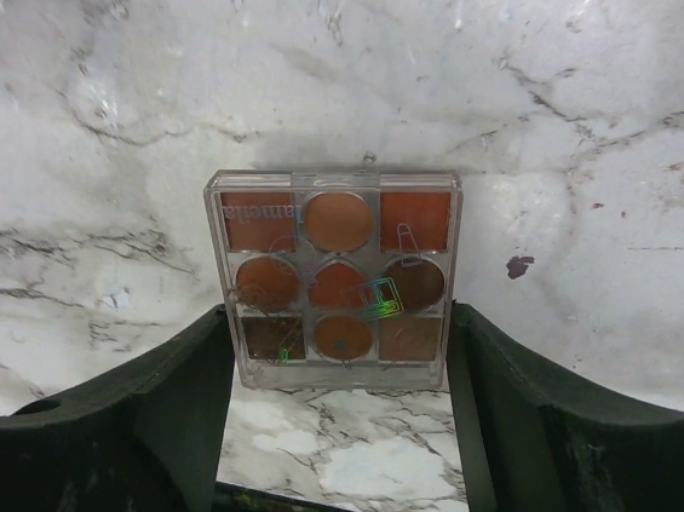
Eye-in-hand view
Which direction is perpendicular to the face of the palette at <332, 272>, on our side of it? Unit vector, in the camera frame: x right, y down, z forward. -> x=-0.02, y=0.41, z=-0.91
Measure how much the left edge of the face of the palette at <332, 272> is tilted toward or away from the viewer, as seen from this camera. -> 2 degrees away from the viewer.
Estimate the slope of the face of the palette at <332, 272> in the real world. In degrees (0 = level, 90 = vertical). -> 5 degrees.
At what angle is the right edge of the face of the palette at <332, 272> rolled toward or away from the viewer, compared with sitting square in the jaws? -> 2 degrees away from the viewer.
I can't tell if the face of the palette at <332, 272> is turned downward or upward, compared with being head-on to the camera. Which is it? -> Downward.
